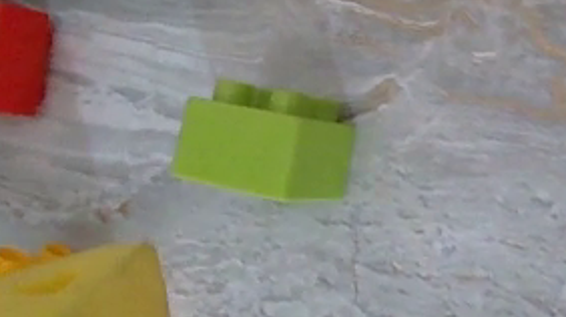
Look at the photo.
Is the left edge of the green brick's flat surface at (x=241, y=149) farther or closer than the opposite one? Farther.
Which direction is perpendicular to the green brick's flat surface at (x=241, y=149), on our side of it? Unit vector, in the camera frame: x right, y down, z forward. x=-0.50, y=-0.03, z=-0.87
